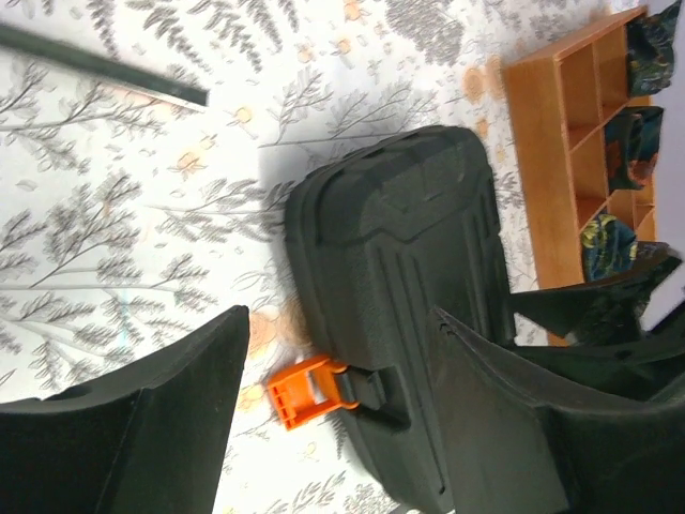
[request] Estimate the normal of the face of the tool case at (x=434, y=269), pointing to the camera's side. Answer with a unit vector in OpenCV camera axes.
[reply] x=0.64, y=0.09, z=-0.77
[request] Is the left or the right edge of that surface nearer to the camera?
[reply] the left edge
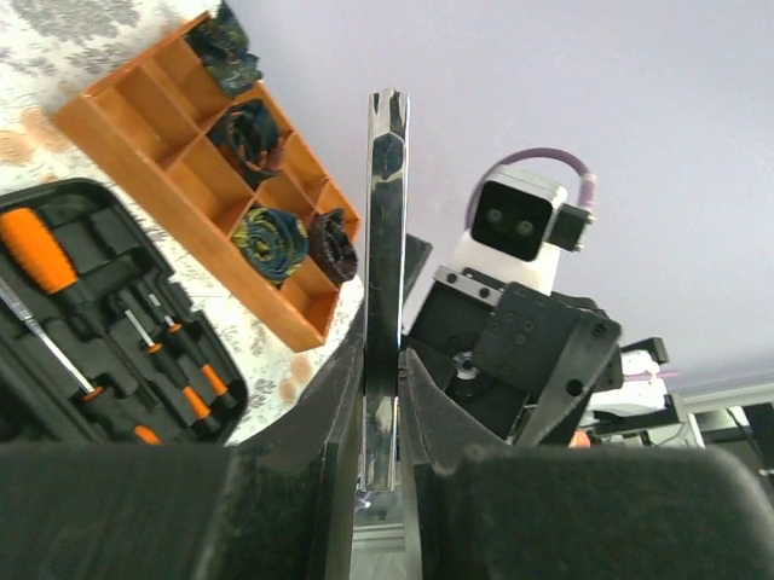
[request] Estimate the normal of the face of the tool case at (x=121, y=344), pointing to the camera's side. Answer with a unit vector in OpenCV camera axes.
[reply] x=0.84, y=-0.32, z=-0.43
